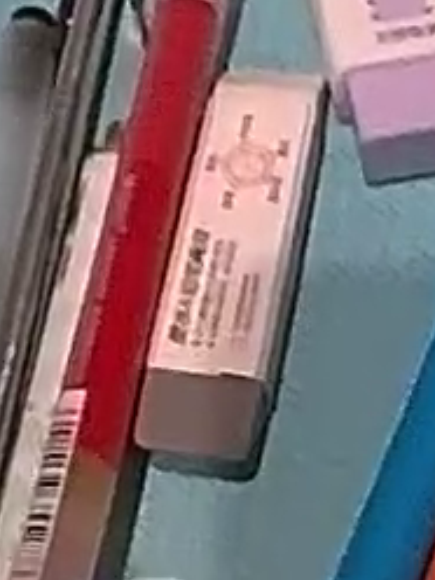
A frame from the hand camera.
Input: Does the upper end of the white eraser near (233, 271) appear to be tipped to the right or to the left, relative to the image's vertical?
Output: Right
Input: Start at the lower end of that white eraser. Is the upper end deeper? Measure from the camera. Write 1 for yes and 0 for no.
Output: 1
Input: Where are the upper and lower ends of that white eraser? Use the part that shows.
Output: (277, 69) and (185, 472)
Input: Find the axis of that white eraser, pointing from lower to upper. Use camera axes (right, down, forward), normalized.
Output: [0.20, -0.86, 0.47]
